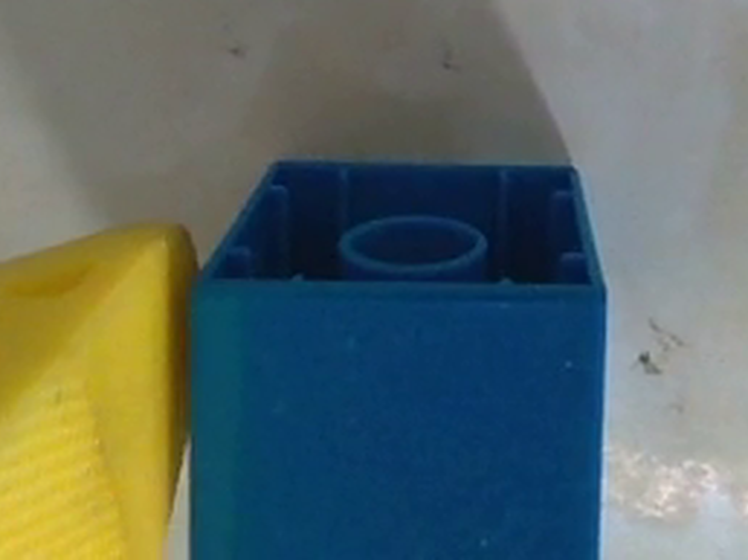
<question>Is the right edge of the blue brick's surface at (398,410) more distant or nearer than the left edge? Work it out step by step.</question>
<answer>Normal (right, down, forward): (-0.17, 0.35, -0.92)
Result: nearer</answer>
